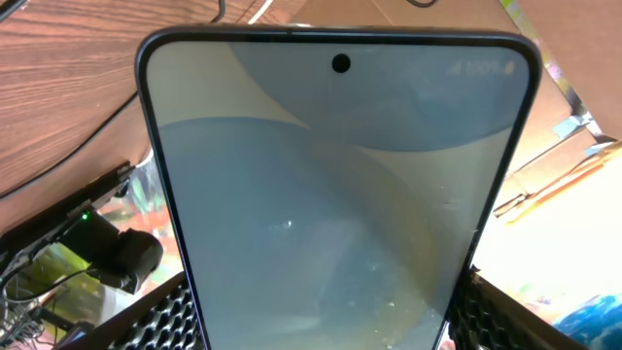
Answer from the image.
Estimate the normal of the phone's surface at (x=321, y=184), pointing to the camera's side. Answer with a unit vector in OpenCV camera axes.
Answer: (0.00, 0.43, -0.90)
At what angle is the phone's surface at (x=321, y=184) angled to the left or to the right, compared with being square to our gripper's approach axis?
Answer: 0°
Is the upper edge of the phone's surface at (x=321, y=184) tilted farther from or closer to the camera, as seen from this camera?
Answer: Closer
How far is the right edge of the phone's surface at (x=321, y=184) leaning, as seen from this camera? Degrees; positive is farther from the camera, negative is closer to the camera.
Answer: 2
